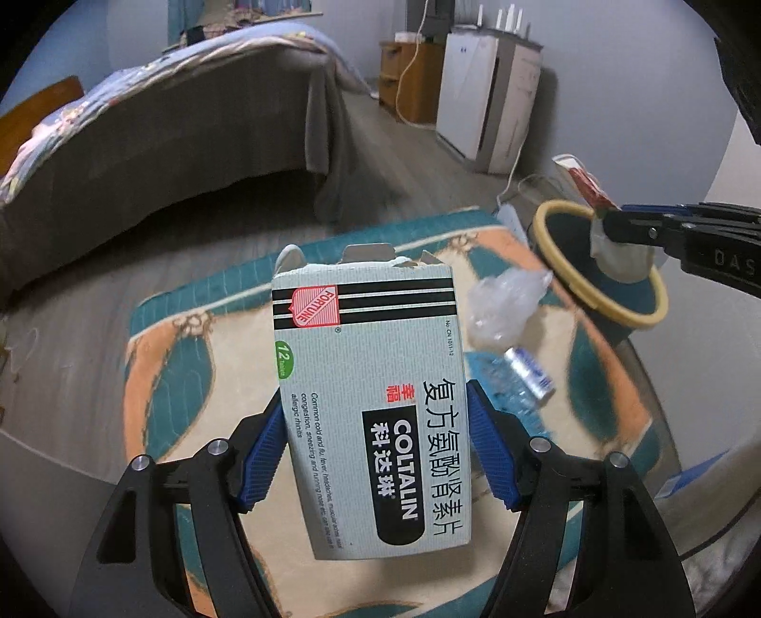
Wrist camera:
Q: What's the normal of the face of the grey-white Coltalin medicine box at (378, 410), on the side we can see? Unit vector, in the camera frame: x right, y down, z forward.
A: [0.10, -0.23, -0.97]
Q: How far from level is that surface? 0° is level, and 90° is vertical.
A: 23 degrees
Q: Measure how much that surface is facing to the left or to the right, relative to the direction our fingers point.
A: 5 degrees right
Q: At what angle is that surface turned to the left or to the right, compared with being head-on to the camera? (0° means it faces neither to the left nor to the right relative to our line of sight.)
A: 5 degrees right
